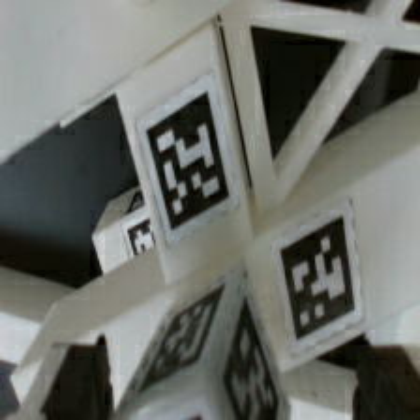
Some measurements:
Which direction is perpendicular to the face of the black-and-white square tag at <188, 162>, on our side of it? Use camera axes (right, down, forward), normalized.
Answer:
[-0.04, 0.35, -0.93]
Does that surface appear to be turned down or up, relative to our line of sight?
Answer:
Down
